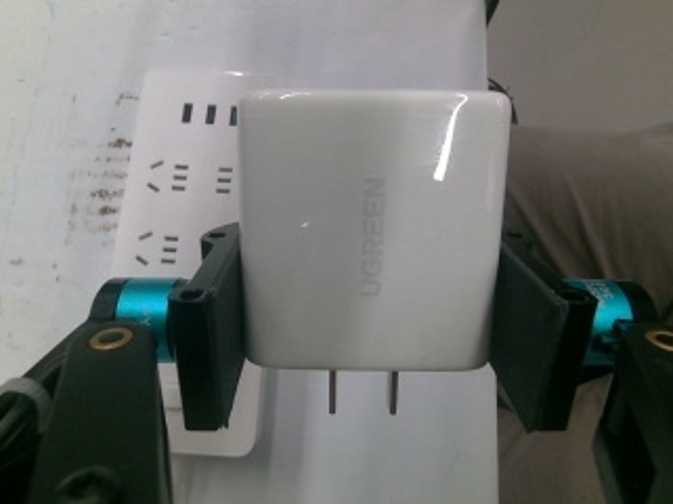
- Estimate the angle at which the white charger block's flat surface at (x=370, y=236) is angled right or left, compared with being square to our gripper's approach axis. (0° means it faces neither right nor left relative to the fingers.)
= left by 1°
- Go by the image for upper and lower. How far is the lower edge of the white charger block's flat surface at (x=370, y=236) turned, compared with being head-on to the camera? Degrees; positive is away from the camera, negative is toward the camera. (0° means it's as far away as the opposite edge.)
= 11
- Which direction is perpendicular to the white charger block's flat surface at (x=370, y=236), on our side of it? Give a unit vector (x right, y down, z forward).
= x=0.01, y=0.22, z=-0.98
